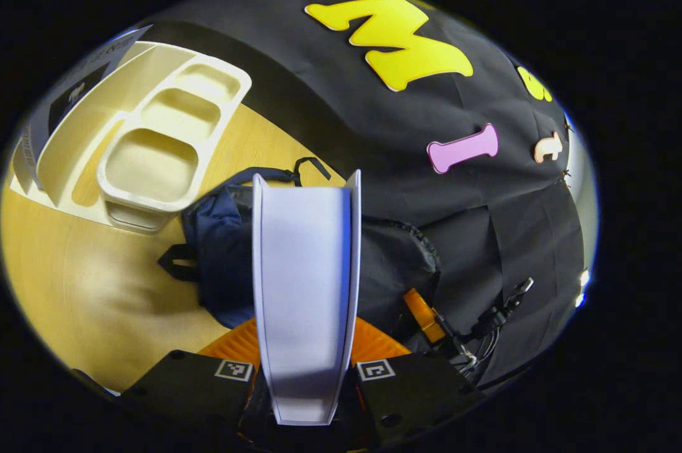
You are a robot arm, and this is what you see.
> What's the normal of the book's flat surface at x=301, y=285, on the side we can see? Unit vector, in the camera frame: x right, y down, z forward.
[0.24, -0.05, -0.97]
